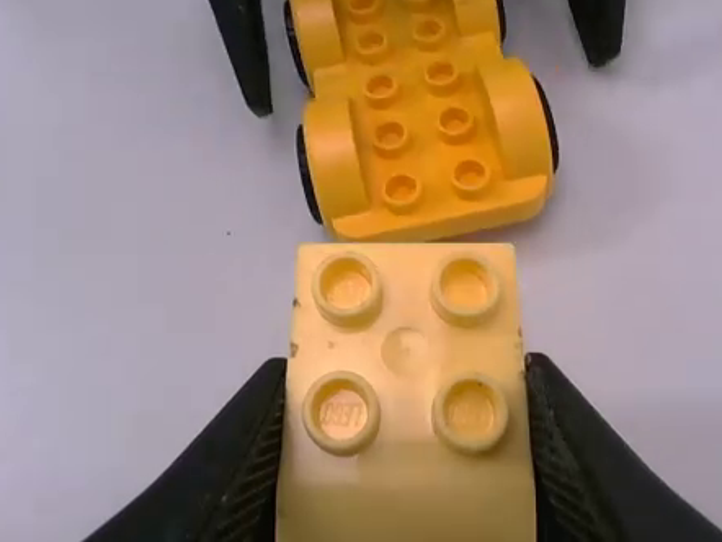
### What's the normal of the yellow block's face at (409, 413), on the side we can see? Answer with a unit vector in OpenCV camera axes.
x=-0.09, y=-0.30, z=-0.95

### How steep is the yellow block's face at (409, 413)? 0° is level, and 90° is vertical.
9°

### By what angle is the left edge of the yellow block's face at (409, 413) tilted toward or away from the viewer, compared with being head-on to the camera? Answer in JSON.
{"direction": "away", "degrees": 2}

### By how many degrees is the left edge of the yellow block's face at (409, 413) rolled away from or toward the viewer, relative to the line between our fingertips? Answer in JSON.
{"direction": "away", "degrees": 1}

